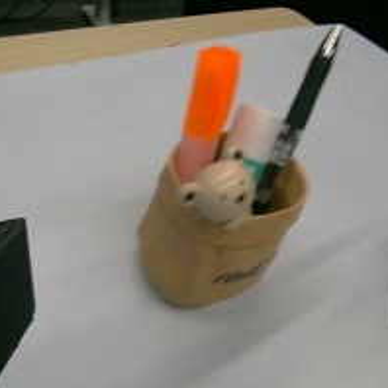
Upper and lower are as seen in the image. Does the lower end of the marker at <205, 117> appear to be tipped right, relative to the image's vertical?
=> No.
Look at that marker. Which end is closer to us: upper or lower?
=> The upper end.
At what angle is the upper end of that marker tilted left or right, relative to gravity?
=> Right by 3 deg.
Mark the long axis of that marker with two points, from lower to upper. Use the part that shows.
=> <186, 182> and <226, 46>
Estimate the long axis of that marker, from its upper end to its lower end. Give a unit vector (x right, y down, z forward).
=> (-0.26, 0.83, 0.49)
